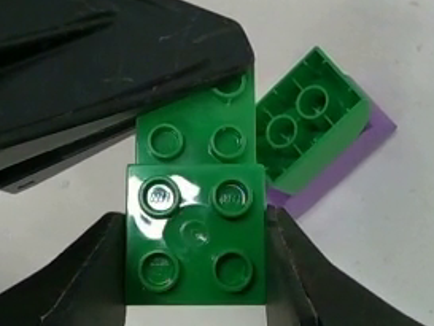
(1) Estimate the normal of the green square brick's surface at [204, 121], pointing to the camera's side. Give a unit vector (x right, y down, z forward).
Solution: (0.06, -0.31, -0.95)
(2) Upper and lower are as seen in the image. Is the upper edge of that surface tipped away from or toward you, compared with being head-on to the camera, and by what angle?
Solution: 22 deg away
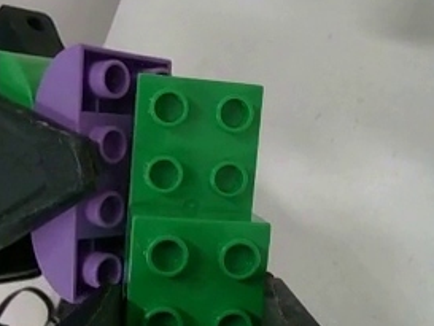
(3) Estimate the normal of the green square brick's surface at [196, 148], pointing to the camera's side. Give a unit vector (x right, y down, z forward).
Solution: (0.20, -0.08, -0.98)
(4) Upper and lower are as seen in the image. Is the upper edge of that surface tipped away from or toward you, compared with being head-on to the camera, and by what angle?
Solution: 6 deg away
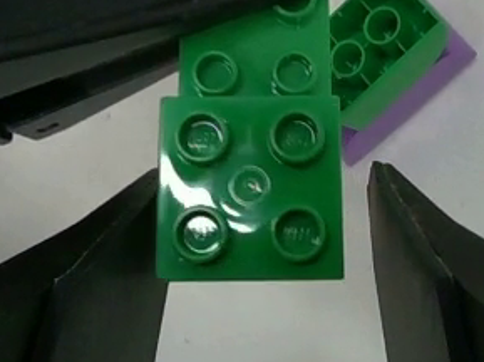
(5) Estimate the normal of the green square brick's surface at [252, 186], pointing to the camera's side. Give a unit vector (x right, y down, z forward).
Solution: (-0.09, -0.07, -0.99)
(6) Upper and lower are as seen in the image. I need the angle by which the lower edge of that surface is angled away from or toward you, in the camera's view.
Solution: 3 deg toward
